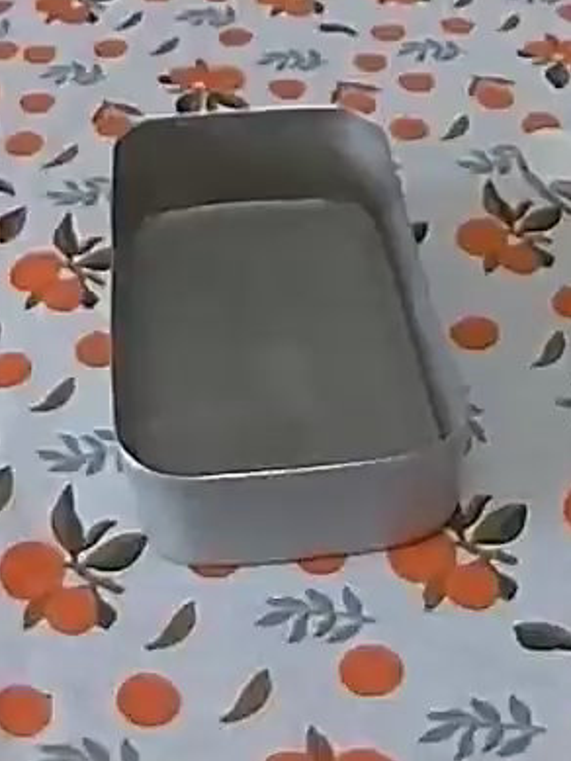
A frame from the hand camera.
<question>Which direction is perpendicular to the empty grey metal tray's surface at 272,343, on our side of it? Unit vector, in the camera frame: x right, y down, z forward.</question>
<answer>x=-0.03, y=-0.67, z=-0.74</answer>
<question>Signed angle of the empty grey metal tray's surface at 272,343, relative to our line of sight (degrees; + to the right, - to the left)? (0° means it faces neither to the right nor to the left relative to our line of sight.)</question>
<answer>-2</answer>
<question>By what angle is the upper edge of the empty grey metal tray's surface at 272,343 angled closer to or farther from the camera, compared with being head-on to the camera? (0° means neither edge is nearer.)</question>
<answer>44 degrees farther from the camera</answer>
